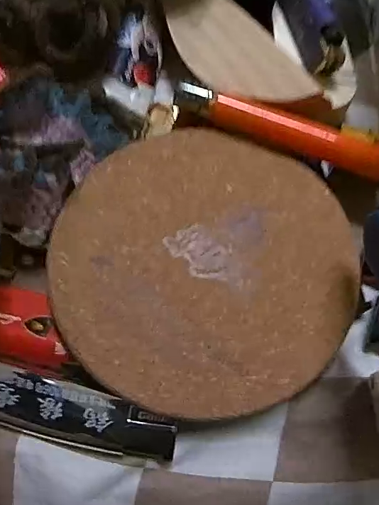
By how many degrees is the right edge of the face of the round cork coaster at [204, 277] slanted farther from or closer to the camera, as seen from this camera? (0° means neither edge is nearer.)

6° farther

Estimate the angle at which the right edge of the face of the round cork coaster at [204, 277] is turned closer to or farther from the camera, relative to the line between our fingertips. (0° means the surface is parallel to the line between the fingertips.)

1° farther

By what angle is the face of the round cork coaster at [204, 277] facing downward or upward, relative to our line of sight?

14° up

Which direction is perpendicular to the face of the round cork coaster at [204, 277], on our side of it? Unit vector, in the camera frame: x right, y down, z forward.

x=0.06, y=-0.30, z=-0.95

